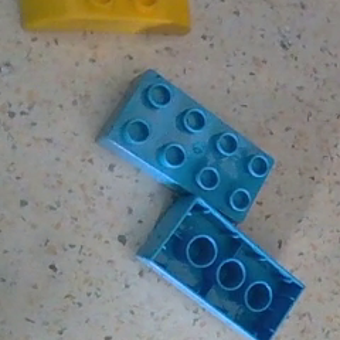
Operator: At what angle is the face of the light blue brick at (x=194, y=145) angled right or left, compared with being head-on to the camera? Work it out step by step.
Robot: Normal (right, down, forward): x=0.34, y=-0.04, z=-0.94
Result: 22° right.
